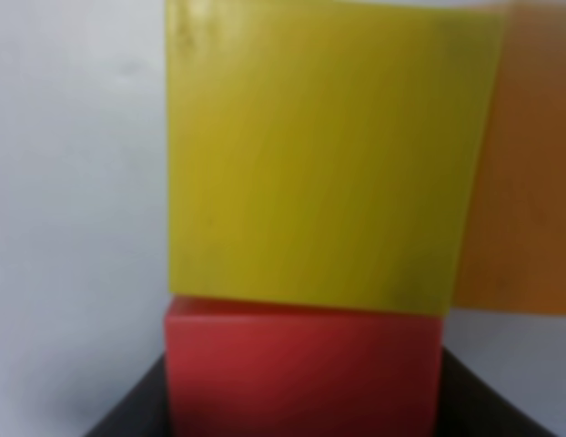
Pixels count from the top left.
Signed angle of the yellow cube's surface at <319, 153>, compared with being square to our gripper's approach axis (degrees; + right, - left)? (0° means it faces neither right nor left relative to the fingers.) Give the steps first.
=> Normal (right, down, forward): (0.03, 0.31, -0.95)
Fingers: (-0.02, -0.38, 0.93)
Result: 0
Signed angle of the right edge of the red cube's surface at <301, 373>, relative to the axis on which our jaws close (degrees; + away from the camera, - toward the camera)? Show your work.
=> Normal (right, down, forward): (0.01, 0.28, -0.96)
Line between the fingertips: (1.00, -0.01, 0.02)
Result: 0
